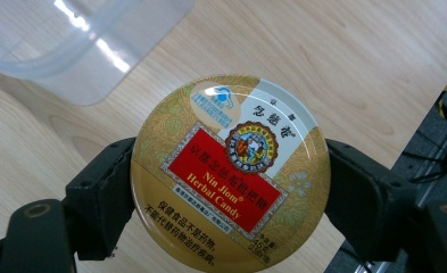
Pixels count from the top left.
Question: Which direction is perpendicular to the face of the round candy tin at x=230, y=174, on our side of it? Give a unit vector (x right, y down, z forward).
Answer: [0.08, -0.01, -1.00]

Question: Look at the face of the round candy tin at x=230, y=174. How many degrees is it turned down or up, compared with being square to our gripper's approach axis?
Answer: 18° up.

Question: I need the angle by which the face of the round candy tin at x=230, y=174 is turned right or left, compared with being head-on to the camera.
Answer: 6° right.

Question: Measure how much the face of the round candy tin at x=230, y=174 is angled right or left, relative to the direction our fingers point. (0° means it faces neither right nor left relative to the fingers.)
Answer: 0°.

